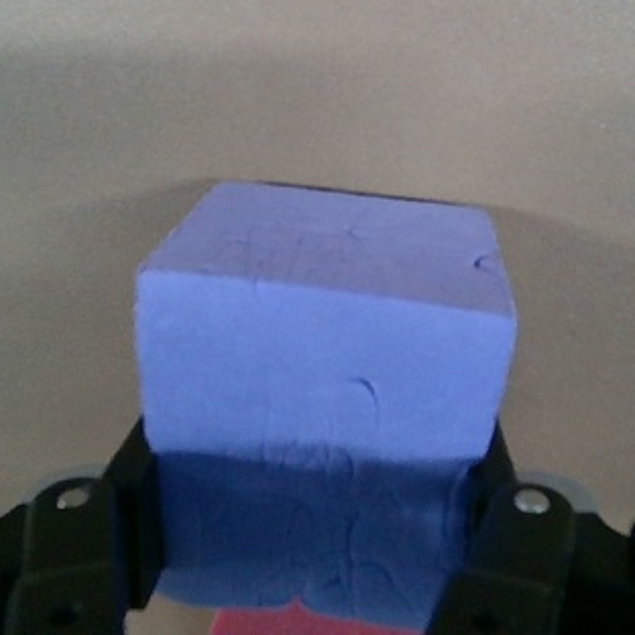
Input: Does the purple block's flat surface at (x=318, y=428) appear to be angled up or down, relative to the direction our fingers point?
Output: down
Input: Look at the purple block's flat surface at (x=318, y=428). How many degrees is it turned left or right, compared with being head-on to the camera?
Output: 8 deg left
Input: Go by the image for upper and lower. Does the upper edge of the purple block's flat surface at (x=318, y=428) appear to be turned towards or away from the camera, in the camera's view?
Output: towards
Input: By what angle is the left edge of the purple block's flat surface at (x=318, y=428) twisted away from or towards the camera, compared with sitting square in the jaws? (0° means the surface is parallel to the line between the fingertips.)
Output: 3 deg away
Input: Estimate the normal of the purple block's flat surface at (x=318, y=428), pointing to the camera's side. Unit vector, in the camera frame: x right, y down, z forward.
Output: x=-0.12, y=0.45, z=-0.89
